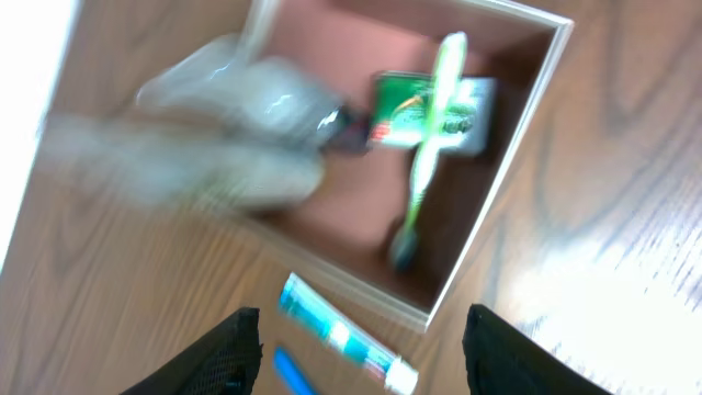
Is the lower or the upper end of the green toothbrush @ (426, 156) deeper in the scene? Lower
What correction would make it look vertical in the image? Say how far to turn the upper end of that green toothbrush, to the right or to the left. Turn it 14 degrees left
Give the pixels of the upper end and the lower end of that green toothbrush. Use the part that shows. (457, 31) and (398, 269)
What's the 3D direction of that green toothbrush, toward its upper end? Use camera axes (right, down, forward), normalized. [0.17, -0.92, -0.35]
